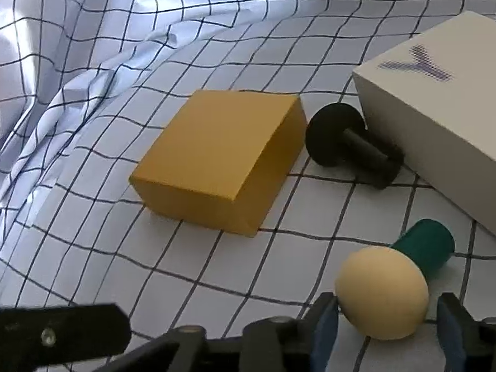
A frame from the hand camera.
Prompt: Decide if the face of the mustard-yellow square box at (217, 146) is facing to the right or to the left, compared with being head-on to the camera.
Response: to the left

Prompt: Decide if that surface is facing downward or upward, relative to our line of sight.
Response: upward

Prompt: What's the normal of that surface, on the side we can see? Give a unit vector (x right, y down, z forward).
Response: (-0.34, -0.62, -0.70)

